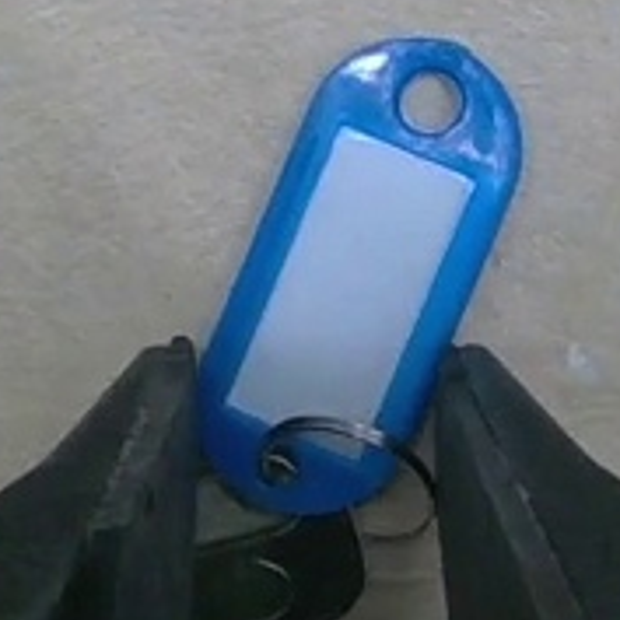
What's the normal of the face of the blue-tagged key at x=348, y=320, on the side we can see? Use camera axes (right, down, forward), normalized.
[0.00, 0.08, -1.00]
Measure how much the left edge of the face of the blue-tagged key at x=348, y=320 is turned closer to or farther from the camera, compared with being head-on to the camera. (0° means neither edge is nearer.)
Closer by 2 deg
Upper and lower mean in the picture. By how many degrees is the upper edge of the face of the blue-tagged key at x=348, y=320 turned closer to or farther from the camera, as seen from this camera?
Closer by 5 deg
